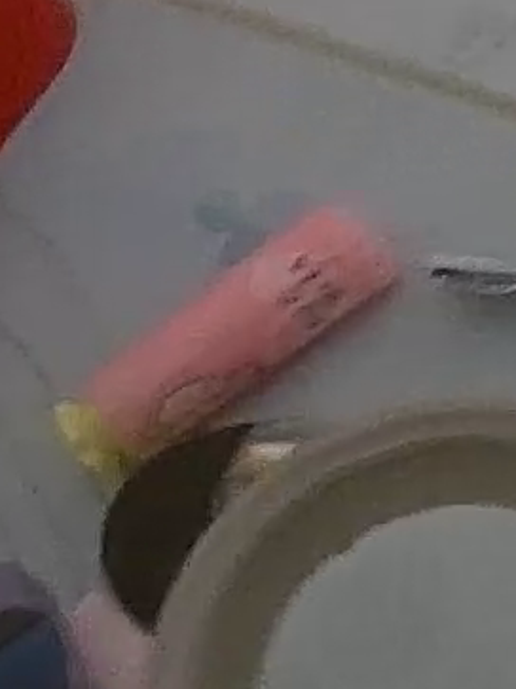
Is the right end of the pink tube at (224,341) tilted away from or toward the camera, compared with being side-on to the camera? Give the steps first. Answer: Ends: right (374,229); left (76,455)
Axis, left to right (right, down, forward): [0.79, -0.59, -0.13]
Result: toward the camera
